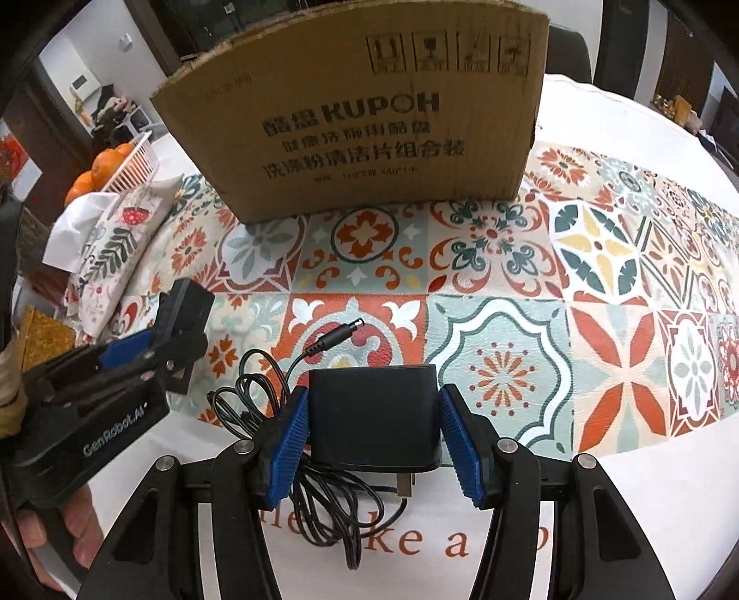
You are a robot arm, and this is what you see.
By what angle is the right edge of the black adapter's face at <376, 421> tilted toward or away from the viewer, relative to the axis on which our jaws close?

10 degrees toward the viewer.

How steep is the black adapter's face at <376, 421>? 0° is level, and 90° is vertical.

4 degrees.

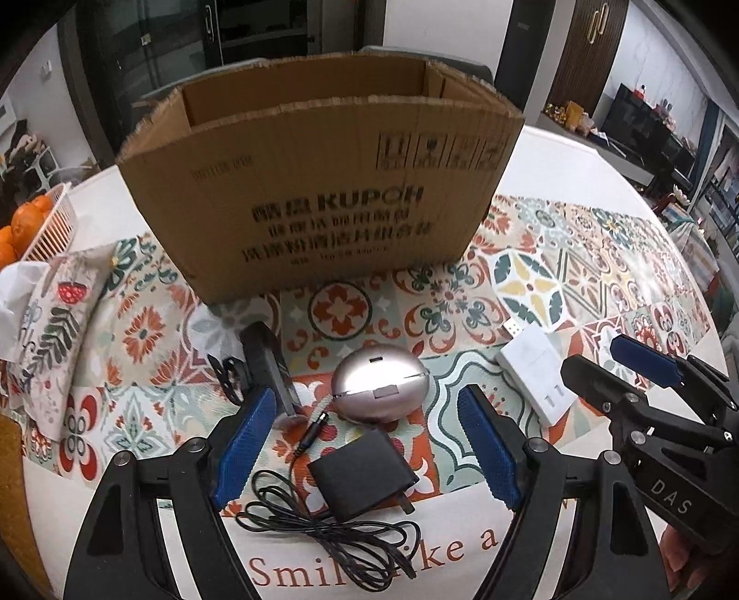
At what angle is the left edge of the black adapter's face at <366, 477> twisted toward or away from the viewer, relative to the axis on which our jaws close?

1 degree away from the viewer.

